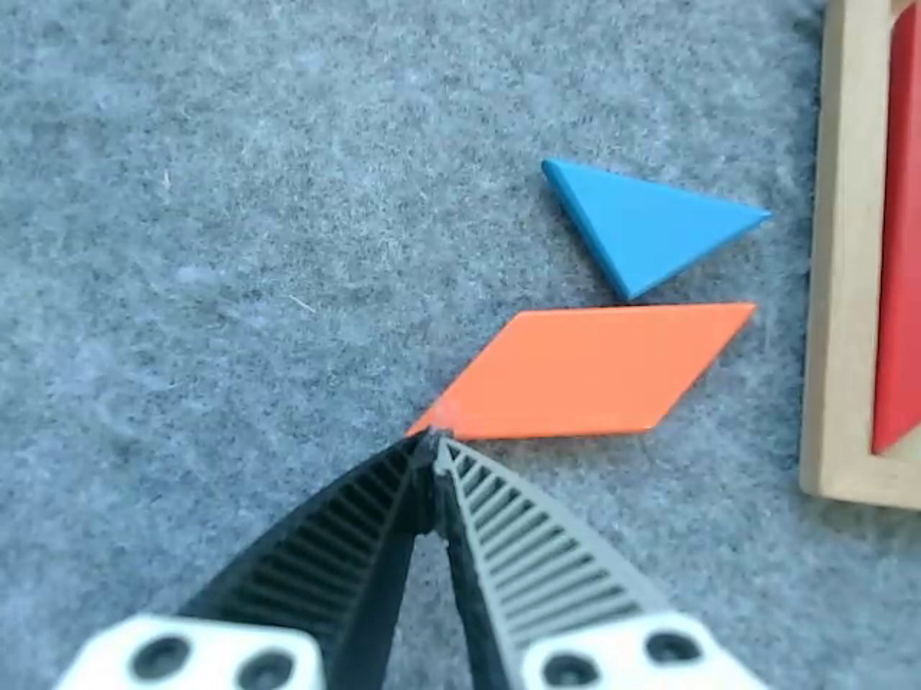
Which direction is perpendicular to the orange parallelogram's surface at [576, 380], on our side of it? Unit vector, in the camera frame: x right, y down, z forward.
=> (-0.01, -0.10, -0.99)
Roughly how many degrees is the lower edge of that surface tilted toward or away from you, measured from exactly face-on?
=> 3° toward
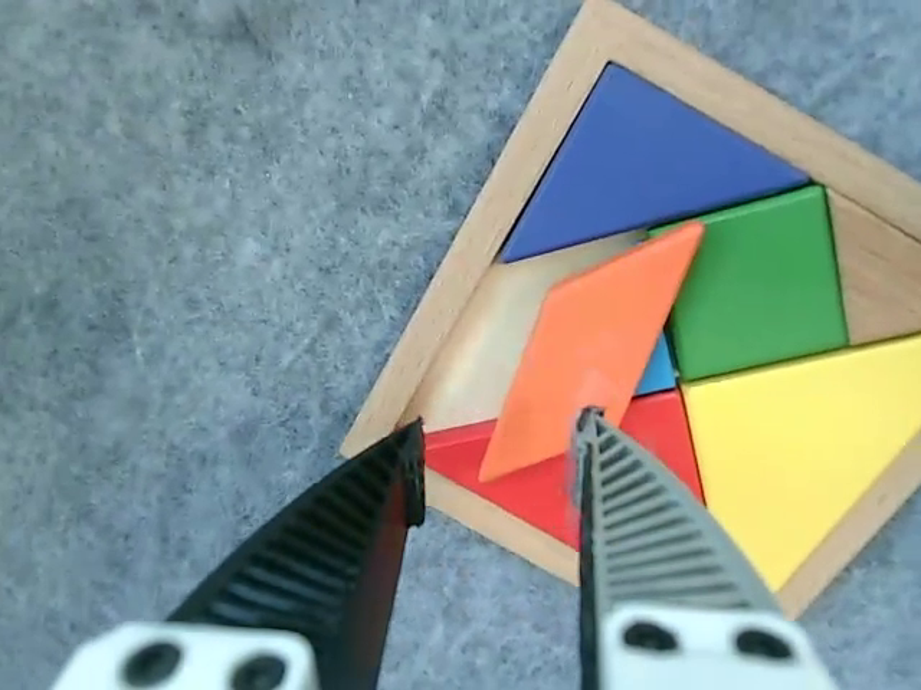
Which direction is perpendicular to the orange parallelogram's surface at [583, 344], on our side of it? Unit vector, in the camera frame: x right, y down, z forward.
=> (-0.13, 0.31, -0.94)
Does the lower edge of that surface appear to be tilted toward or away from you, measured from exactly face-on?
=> away
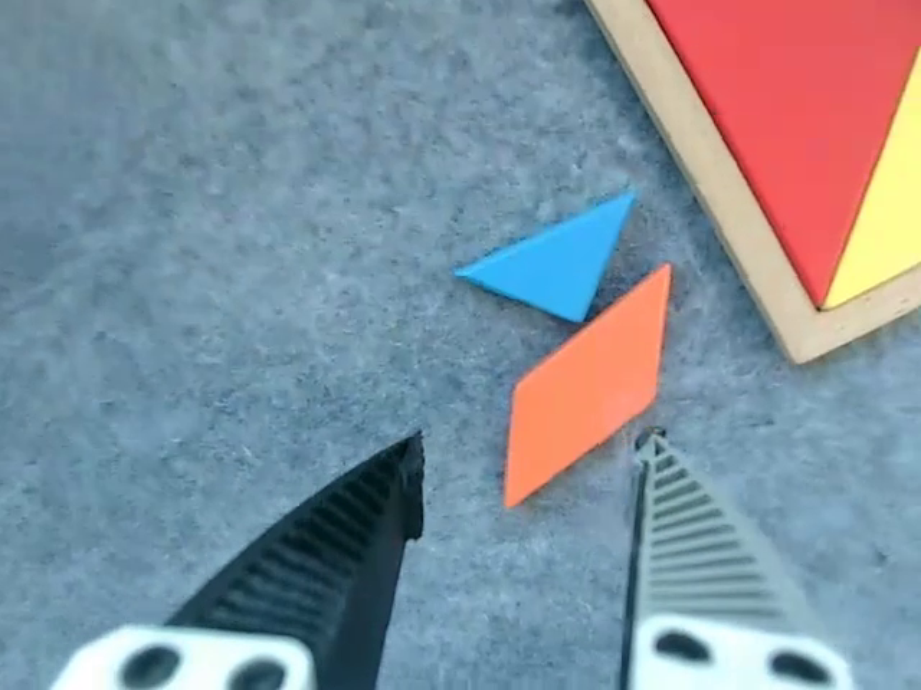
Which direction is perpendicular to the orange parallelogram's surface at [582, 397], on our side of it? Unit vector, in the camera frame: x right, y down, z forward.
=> (-0.16, 0.19, -0.97)
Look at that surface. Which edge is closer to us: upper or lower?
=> upper
